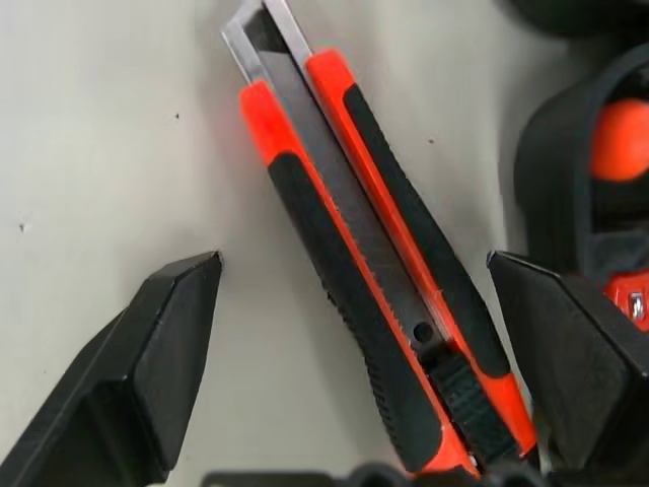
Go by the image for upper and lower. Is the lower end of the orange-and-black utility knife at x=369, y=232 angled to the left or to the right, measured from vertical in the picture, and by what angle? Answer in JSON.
{"direction": "right", "degrees": 28}
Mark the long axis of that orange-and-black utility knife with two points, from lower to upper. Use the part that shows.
x=497, y=471 and x=244, y=2
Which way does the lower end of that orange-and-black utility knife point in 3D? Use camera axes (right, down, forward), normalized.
x=0.47, y=0.88, z=-0.01
